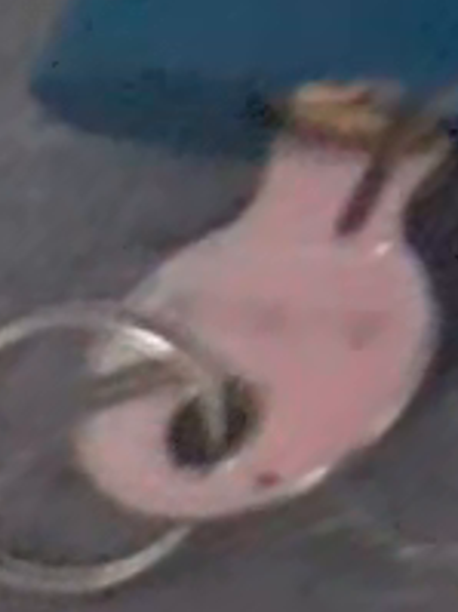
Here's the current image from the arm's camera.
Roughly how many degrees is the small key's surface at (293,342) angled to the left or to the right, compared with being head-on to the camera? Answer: to the left by 25 degrees
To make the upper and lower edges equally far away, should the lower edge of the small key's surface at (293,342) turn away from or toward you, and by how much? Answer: turn it away from me by 21 degrees
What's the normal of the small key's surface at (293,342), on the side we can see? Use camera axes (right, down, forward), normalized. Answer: [-0.43, -0.34, -0.84]
